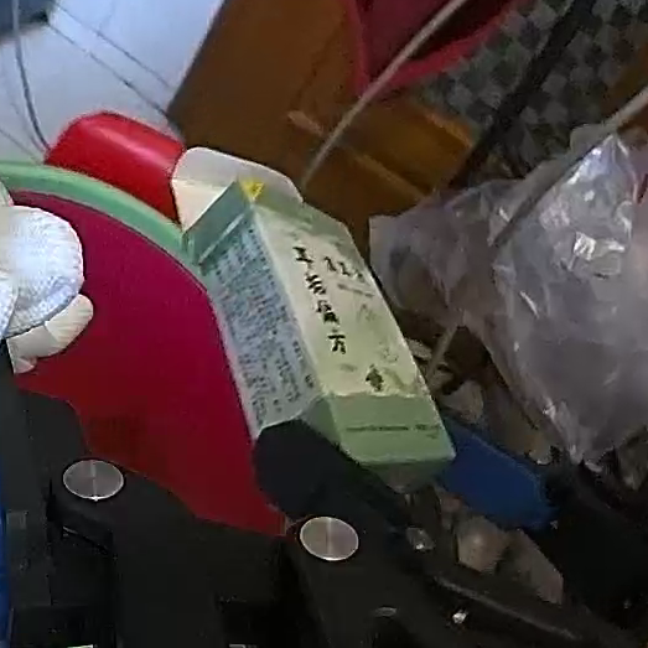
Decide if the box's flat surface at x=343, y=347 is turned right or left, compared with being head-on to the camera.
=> right
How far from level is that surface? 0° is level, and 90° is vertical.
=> 12 deg
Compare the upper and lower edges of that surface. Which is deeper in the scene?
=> the upper edge
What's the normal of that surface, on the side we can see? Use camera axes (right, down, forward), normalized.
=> x=0.71, y=-0.53, z=-0.47
